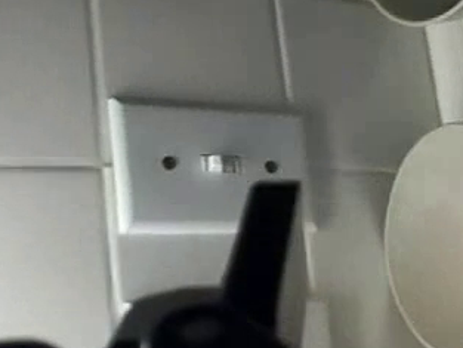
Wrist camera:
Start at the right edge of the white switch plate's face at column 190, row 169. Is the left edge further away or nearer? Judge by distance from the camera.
Nearer.
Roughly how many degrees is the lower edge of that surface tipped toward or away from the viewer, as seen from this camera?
17° toward.
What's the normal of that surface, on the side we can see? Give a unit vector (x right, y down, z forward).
x=0.50, y=-0.26, z=-0.83
